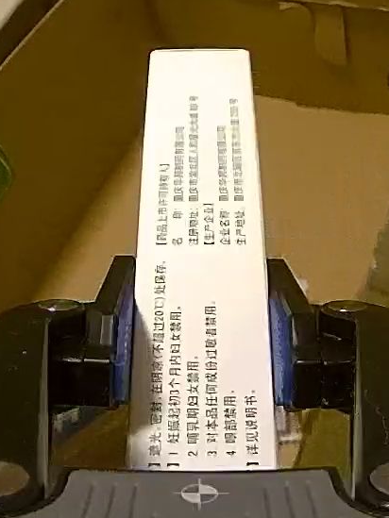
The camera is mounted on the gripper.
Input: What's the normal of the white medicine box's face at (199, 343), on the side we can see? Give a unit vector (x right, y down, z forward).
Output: [-0.04, -0.50, -0.86]
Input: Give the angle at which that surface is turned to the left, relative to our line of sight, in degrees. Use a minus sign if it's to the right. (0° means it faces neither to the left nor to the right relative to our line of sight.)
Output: 2
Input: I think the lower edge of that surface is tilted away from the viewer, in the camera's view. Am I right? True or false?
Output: False.
